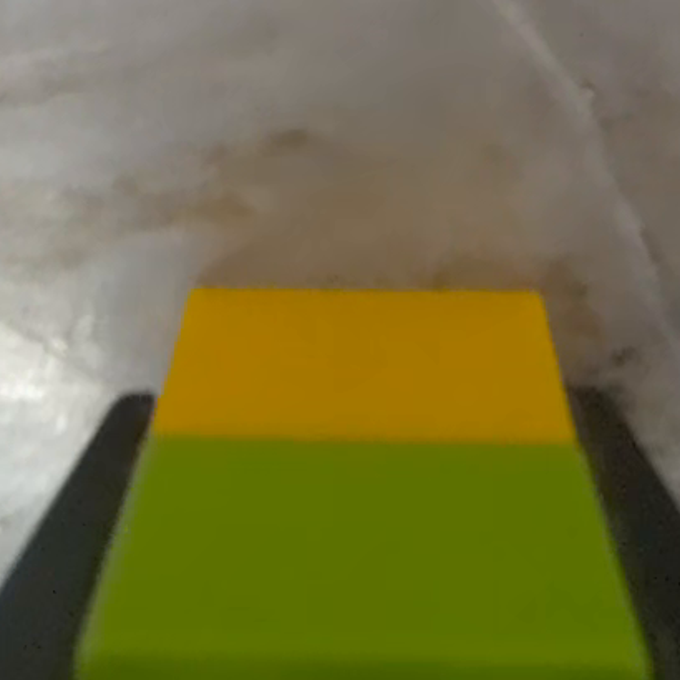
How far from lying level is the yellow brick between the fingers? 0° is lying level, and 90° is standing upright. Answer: 2°
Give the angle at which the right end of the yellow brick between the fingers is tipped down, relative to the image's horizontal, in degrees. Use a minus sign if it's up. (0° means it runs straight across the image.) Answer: 1
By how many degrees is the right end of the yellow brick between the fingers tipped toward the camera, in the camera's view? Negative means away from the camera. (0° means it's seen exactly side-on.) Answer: -3
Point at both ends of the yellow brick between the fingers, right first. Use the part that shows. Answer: (569, 369) and (157, 363)
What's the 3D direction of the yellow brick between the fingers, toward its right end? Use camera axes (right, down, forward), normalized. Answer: (1.00, 0.02, 0.03)
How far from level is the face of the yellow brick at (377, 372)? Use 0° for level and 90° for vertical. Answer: 87°
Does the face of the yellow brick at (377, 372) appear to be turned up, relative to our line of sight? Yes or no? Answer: Yes
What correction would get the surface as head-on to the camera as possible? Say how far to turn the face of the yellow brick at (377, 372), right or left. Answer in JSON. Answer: {"turn": "left", "degrees": 4}
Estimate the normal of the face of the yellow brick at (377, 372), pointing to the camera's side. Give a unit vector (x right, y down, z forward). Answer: (0.03, -0.87, -0.49)
